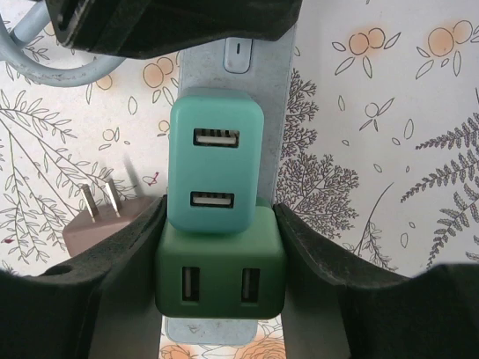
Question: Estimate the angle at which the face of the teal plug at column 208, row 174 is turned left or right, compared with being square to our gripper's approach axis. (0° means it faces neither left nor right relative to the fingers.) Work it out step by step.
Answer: Normal (right, down, forward): x=0.06, y=0.31, z=-0.95
Fingers: x=-0.02, y=-0.79, z=0.61
Result: right by 2 degrees

